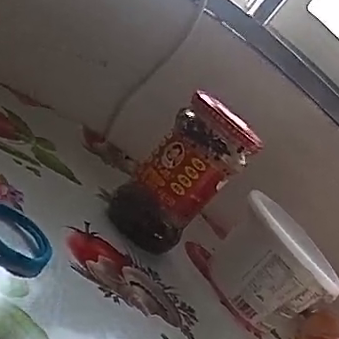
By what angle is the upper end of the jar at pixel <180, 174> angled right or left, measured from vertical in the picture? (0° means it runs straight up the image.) 38° right.
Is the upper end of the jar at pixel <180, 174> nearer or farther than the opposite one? Nearer.
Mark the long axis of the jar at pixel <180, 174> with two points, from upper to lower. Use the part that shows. <230, 110> and <129, 238>
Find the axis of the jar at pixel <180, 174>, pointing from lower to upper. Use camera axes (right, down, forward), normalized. (0.60, -0.77, -0.22)
